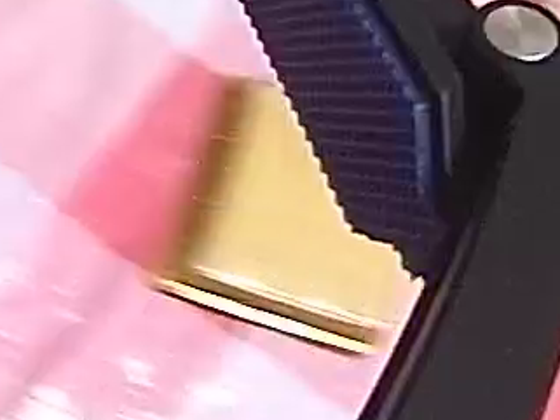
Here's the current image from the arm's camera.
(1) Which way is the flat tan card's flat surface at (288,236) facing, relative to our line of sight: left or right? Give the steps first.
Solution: Normal (right, down, forward): x=0.45, y=-0.29, z=-0.85
Result: right
